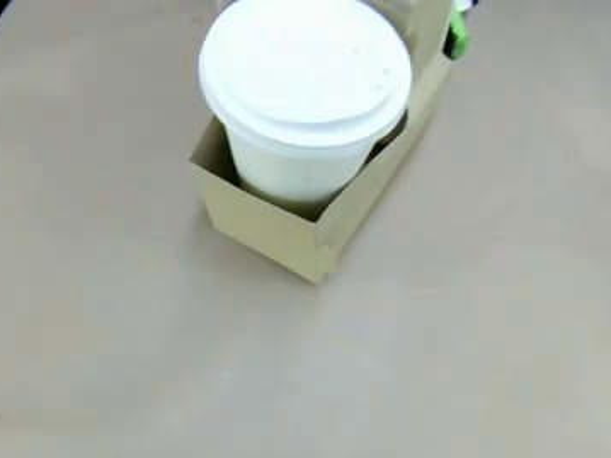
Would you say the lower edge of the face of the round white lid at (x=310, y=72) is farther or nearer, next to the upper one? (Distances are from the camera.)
Nearer.
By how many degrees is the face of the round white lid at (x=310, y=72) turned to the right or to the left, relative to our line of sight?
6 deg right.
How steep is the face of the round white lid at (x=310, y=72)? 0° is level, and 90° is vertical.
4 deg.
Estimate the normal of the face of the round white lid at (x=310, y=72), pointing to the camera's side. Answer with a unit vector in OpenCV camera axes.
x=0.09, y=-0.29, z=-0.95
